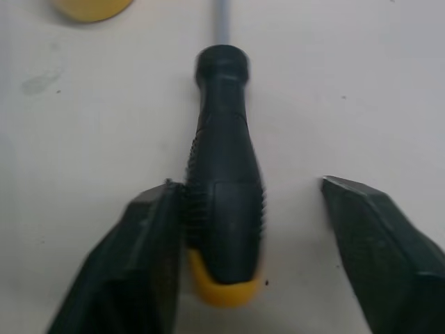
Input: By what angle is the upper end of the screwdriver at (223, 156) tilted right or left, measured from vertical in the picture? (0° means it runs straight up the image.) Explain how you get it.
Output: Ends: upper (221, 0); lower (226, 307)
Result: Left by 1 degree.
